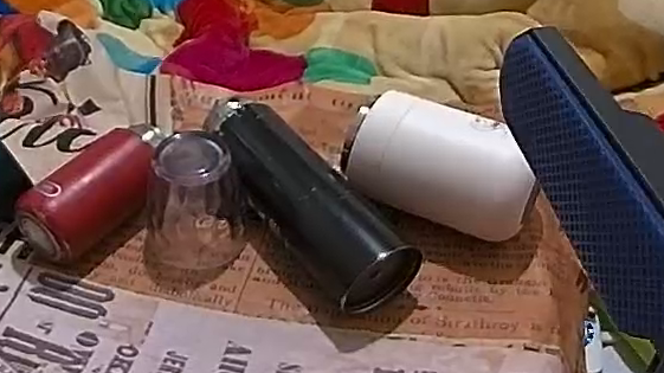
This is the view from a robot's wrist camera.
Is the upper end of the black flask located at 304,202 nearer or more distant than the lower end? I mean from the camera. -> More distant
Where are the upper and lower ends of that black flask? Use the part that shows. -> 219,98 and 390,303
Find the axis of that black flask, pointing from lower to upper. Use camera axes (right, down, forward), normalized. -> [-0.55, -0.63, 0.55]
